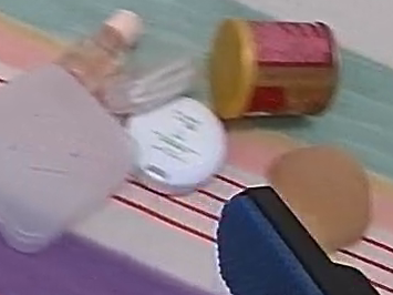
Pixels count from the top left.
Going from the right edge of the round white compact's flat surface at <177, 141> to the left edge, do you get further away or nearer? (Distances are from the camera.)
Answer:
Nearer.
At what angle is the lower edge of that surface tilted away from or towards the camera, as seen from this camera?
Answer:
29° towards.
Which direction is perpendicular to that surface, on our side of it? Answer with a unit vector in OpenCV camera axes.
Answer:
x=0.30, y=-0.46, z=-0.84
